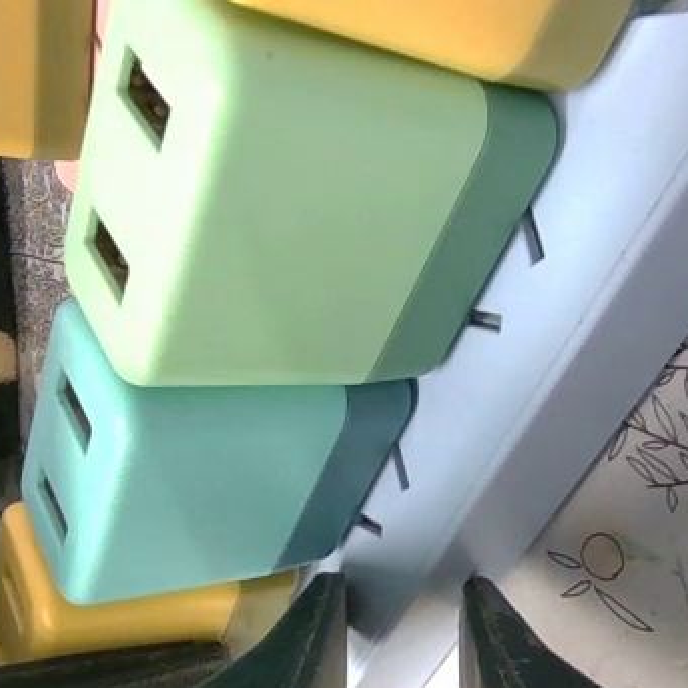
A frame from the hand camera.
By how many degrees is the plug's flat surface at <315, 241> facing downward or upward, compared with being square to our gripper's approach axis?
down by 5°
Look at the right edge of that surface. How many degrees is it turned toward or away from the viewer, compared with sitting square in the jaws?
away by 30°
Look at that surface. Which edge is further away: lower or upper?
lower
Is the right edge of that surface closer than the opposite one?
no
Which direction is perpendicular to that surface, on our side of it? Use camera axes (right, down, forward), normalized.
x=0.45, y=0.61, z=-0.65
